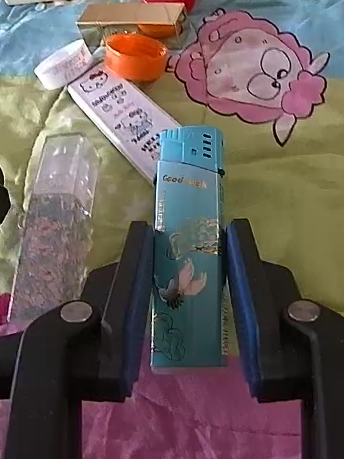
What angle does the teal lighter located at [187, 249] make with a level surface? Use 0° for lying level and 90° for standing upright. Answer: 6 degrees.
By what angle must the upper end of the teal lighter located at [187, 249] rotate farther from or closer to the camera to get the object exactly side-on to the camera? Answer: Turn it 17 degrees closer to the camera.
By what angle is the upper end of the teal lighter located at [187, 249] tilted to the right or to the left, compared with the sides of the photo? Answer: 1 degree right.
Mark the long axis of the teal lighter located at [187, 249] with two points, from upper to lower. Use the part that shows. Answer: [188, 125] and [186, 372]
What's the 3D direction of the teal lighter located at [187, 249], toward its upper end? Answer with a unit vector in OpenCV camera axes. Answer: x=0.03, y=-0.95, z=0.31
